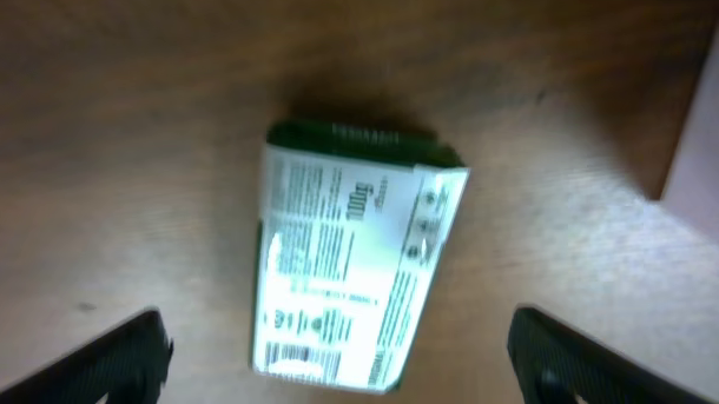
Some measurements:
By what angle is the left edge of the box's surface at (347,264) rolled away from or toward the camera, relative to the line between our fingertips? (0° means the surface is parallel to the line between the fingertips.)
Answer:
2° away from the camera
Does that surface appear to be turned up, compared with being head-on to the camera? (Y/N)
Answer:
N
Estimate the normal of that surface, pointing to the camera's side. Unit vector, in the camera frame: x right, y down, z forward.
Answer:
x=0.00, y=0.45, z=-0.89
